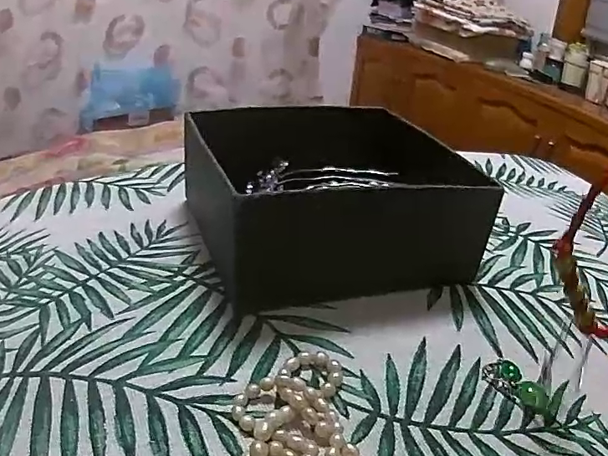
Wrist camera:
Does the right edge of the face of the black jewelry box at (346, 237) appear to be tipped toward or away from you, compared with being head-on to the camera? away
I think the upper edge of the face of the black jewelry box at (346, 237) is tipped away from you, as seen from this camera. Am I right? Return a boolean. false
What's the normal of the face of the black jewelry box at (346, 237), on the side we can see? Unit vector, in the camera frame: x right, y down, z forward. (0.33, 0.49, -0.81)
